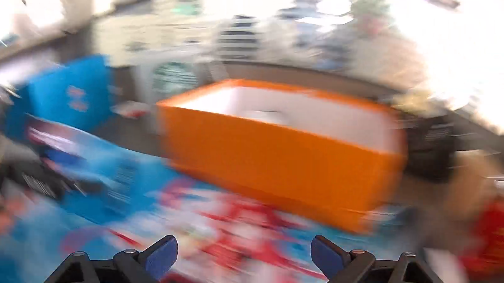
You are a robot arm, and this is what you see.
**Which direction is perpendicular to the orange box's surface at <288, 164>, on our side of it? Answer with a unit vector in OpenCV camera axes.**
x=-0.46, y=0.35, z=-0.82

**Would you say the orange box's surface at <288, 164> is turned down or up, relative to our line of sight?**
Down.

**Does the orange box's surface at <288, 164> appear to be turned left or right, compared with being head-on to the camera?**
Left.

